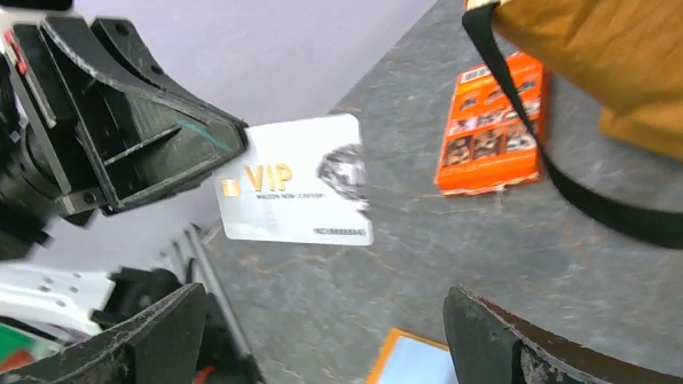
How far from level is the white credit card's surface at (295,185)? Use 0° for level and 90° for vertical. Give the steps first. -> Normal (right, down, forward): [-0.48, 0.24, -0.84]
Up: [-0.56, -0.61, -0.57]
Result: 53 deg.
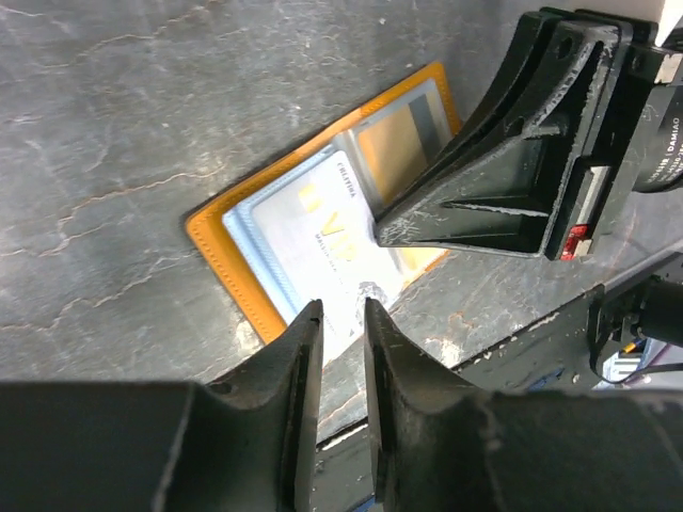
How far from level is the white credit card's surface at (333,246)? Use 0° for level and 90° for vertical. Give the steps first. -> Normal (right, down, forward): [0.54, 0.21, -0.82]
Up: [0.55, 0.21, -0.81]
Result: 1 deg.
